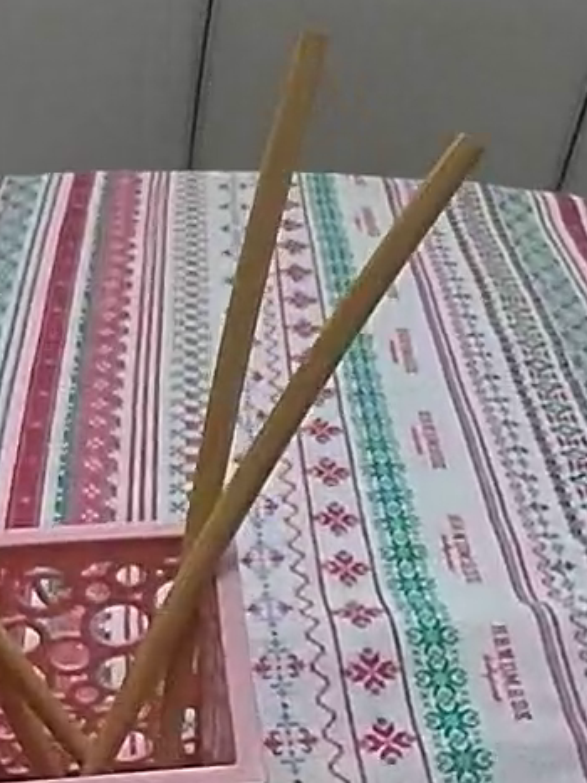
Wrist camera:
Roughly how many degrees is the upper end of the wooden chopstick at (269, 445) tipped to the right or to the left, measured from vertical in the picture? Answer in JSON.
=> {"direction": "right", "degrees": 31}
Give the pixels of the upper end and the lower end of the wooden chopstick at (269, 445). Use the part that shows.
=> (472, 138) and (95, 772)
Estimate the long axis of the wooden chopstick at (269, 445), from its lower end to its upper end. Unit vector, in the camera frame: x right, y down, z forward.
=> x=0.51, y=-0.86, z=-0.05
